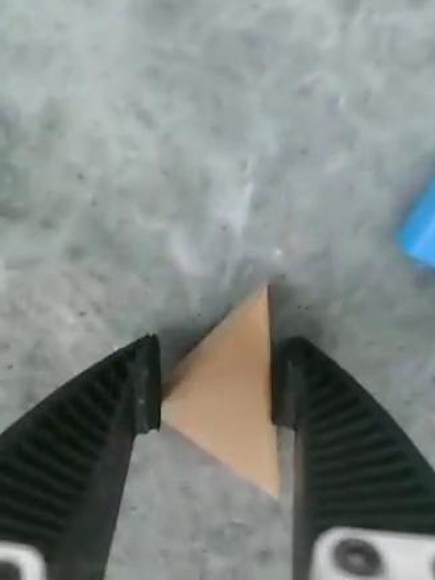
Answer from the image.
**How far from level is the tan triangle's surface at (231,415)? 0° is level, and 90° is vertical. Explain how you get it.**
Normal (right, down, forward): [0.02, 0.39, -0.92]
Up: [0.03, 0.50, -0.87]
Result: 7 degrees

